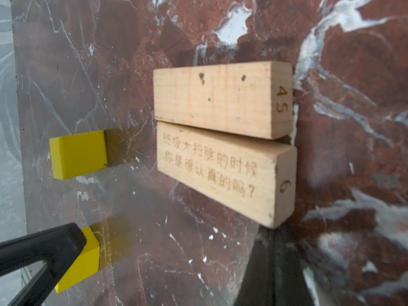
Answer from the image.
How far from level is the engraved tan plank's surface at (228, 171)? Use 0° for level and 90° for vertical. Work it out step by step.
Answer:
Normal (right, down, forward): [-0.78, 0.20, -0.59]
Up: [-0.78, 0.20, -0.60]
Result: 1°
